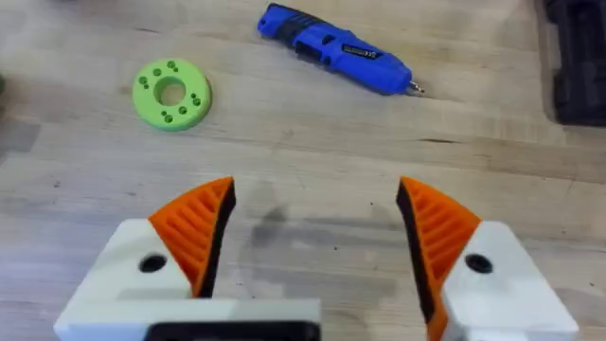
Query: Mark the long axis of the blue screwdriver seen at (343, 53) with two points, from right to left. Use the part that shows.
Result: (422, 94) and (261, 12)
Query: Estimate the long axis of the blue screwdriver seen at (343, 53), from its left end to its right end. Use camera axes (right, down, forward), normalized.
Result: [0.89, 0.46, -0.01]
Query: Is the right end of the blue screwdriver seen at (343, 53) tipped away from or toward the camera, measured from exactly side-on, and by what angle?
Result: toward by 4°
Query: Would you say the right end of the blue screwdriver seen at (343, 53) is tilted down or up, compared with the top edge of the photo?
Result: down
